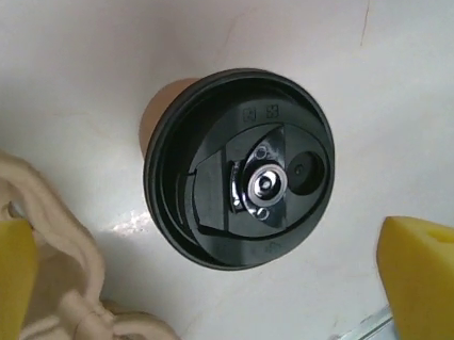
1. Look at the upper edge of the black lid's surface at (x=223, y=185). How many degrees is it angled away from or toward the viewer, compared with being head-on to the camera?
20° toward the viewer
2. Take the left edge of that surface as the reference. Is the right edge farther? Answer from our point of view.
Yes
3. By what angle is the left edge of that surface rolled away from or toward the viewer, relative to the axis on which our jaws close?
22° toward the viewer
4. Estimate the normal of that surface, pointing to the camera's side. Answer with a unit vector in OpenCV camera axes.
x=0.41, y=0.29, z=-0.86
